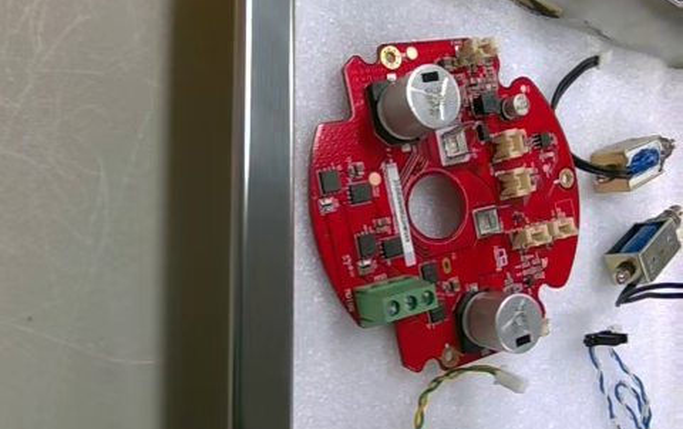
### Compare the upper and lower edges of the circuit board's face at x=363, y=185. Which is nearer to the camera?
lower

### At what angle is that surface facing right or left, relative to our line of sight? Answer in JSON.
{"direction": "right", "degrees": 33}

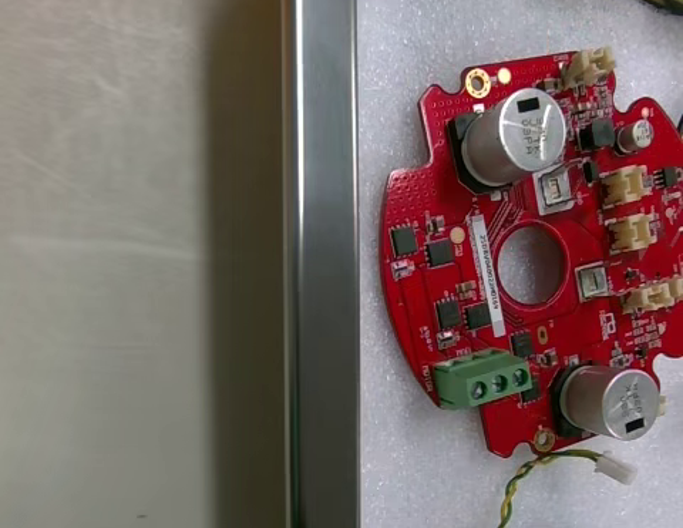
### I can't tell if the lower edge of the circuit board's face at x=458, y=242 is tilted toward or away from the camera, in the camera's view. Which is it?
toward

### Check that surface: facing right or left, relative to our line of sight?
right

